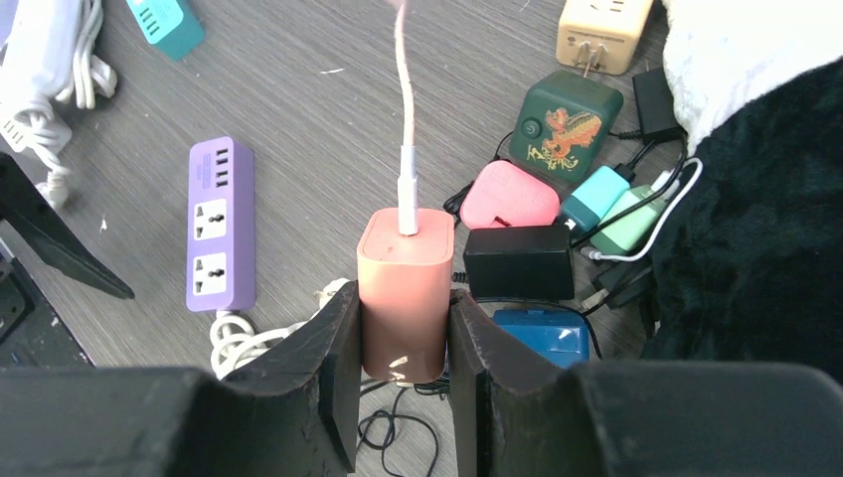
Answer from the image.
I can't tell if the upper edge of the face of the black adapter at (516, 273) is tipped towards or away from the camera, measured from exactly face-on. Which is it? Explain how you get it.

Normal (right, down, forward): x=-0.29, y=0.47, z=-0.83
Result: towards

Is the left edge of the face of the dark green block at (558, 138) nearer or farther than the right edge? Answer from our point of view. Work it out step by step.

Normal (right, down, forward): x=-0.52, y=0.47, z=-0.71
Result: farther

